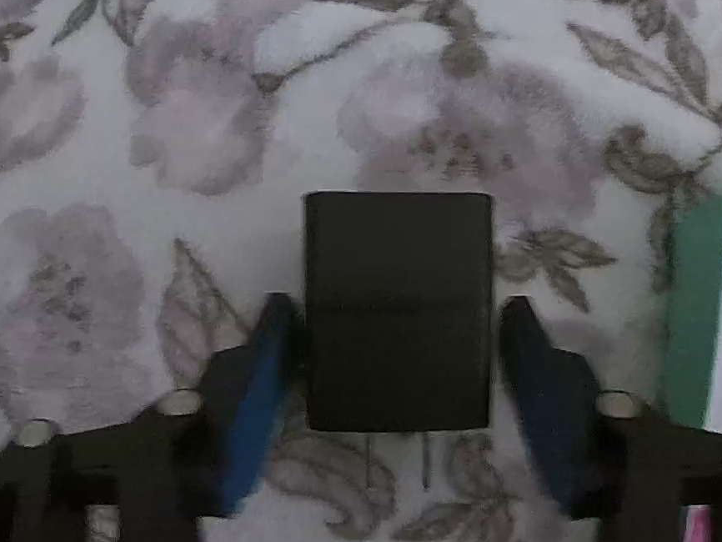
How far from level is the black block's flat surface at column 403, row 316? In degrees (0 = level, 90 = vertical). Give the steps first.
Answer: Normal (right, down, forward): x=-0.04, y=-0.07, z=-1.00
Up: x=-0.01, y=-0.22, z=-0.98
Result: 9 deg
